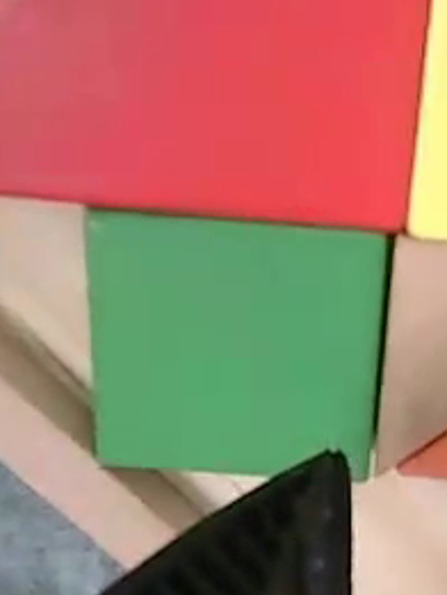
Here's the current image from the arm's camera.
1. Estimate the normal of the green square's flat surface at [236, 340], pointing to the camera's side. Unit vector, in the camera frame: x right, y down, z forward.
x=-0.14, y=0.38, z=-0.91
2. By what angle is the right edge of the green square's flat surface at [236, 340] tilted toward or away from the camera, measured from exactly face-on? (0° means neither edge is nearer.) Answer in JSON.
{"direction": "toward", "degrees": 8}
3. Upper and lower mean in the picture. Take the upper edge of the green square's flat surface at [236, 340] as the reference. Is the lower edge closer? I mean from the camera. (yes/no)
no
